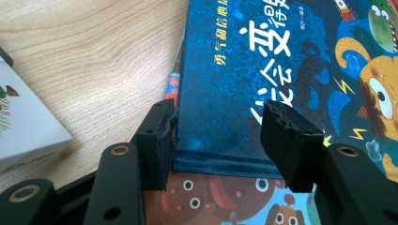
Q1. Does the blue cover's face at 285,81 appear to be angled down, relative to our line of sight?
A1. No

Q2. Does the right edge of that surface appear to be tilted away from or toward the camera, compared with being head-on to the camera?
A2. Away

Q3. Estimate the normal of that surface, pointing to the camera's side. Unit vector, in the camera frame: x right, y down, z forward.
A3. x=0.31, y=-0.25, z=-0.92

